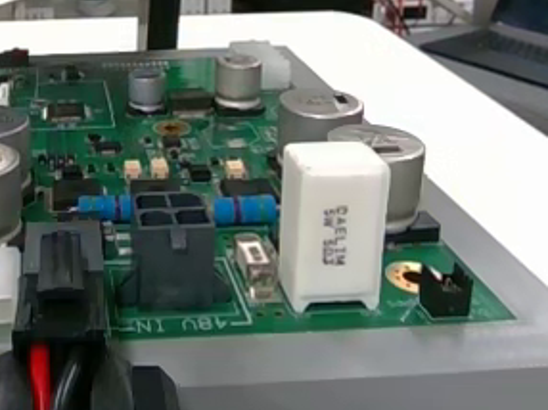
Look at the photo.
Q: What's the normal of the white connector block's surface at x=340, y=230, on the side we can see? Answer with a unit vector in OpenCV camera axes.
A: [0.22, 0.31, -0.92]
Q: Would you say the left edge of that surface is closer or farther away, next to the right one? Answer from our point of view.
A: Closer
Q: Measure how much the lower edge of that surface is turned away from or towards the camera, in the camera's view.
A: Away by 20 degrees
